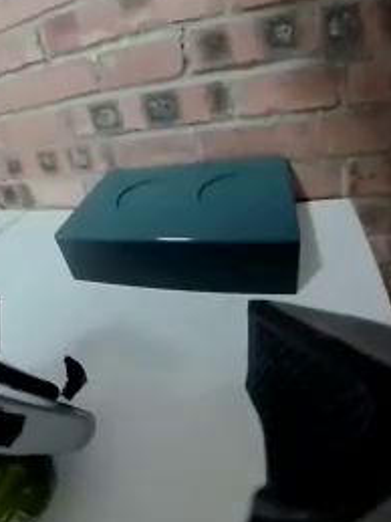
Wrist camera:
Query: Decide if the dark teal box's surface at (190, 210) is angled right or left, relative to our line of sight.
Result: left
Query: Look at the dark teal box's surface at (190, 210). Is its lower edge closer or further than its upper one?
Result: closer
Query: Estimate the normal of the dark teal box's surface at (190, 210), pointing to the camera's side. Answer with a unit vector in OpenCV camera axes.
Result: [-0.14, -0.70, -0.70]
